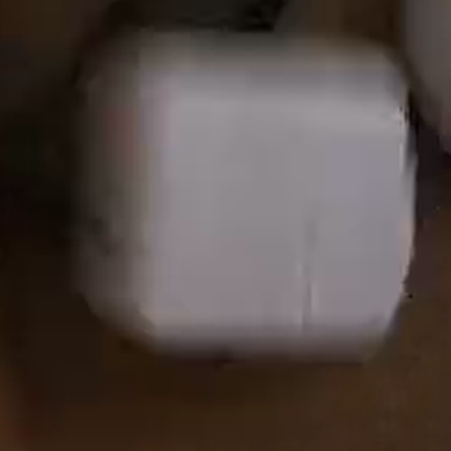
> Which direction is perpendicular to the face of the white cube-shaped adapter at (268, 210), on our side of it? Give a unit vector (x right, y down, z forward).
[0.05, 0.02, -1.00]
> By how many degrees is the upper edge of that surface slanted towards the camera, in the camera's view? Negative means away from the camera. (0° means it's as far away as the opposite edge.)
0
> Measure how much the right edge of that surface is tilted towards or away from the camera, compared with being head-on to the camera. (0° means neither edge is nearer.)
5° away
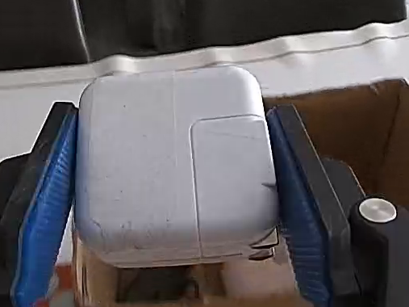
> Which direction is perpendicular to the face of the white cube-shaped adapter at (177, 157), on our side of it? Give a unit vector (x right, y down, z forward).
[-0.05, -0.42, -0.91]
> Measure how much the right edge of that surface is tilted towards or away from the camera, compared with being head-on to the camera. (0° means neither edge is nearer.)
6° towards
